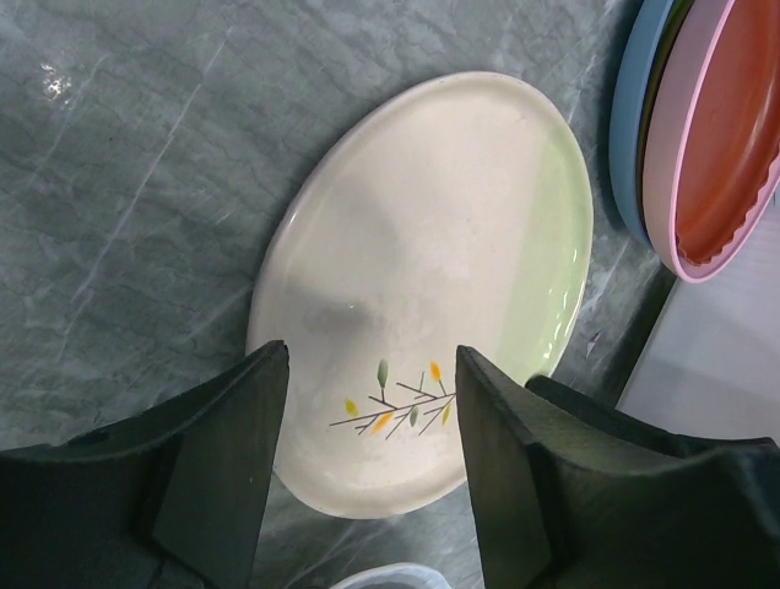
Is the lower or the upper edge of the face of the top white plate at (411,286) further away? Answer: lower
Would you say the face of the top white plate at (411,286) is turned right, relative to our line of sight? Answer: yes
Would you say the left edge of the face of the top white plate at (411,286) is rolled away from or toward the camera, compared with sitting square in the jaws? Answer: toward
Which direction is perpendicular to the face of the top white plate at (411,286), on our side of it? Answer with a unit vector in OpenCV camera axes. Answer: (0.60, 0.30, -0.74)
